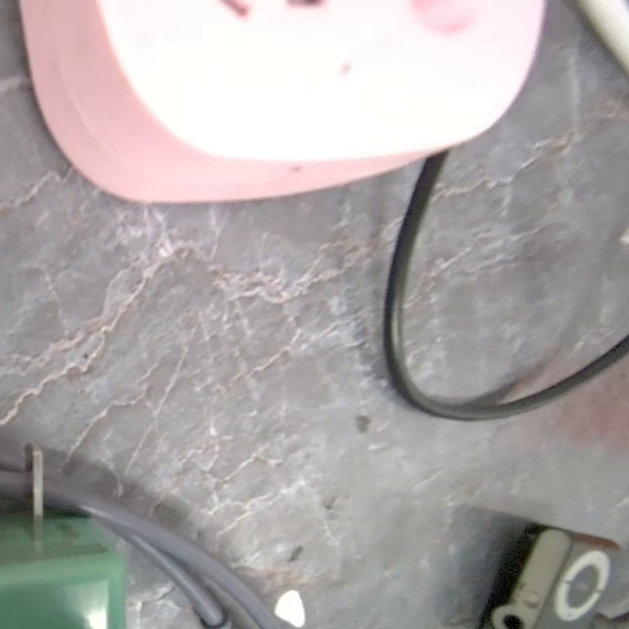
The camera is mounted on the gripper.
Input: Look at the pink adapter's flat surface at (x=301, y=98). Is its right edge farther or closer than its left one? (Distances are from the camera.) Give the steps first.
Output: Normal (right, down, forward): x=0.75, y=0.10, z=-0.65
Result: farther
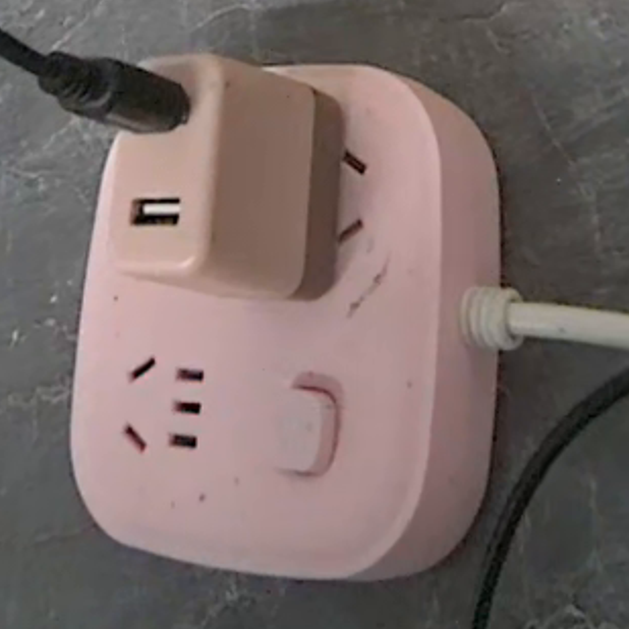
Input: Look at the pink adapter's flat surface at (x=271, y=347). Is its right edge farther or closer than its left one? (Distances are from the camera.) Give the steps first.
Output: Normal (right, down, forward): x=-0.57, y=-0.12, z=-0.81
Result: closer
